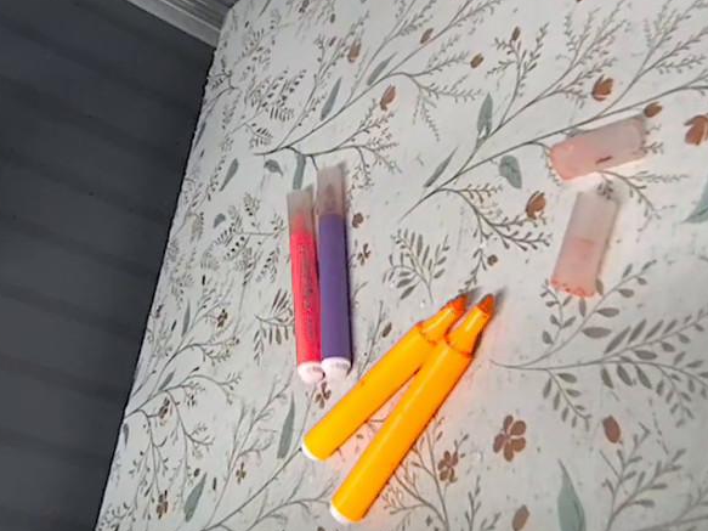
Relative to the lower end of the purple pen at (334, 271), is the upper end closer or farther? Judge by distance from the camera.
farther
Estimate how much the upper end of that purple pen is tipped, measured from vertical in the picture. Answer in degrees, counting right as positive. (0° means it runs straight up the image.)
-3
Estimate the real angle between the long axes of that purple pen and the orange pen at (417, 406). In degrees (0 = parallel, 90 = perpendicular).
65°
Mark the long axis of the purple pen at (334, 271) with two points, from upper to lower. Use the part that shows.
(329, 166) and (339, 378)
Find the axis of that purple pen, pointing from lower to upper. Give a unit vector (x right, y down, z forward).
x=-0.06, y=-0.79, z=0.61
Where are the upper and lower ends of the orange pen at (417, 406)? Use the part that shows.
(492, 297) and (340, 518)
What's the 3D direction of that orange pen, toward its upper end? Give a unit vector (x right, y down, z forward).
x=0.53, y=-0.79, z=-0.29
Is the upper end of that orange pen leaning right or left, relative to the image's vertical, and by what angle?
35° right
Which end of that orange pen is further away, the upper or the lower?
the lower end
